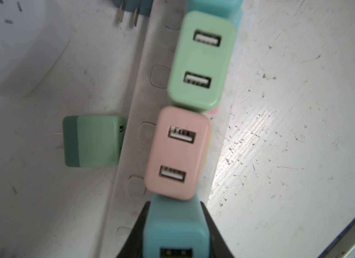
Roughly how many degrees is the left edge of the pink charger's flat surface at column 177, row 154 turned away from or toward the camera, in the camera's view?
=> 0°.
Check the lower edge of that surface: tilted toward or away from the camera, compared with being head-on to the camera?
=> Away.
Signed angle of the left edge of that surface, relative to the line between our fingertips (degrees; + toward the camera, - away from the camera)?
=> -3
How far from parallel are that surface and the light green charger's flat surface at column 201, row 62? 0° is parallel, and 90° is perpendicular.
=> 1°.
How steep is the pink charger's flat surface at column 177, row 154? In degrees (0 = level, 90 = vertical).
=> 1°.
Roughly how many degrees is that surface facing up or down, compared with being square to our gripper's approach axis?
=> 23° up.
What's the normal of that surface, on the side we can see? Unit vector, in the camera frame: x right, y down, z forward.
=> (-0.01, 0.08, -1.00)
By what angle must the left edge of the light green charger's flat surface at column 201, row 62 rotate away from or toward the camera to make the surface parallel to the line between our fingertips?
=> Turn it 2° toward the camera.
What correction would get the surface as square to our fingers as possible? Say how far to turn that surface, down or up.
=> Turn it 24° down.
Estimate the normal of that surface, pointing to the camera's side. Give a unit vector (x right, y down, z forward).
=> (0.00, 0.06, -1.00)
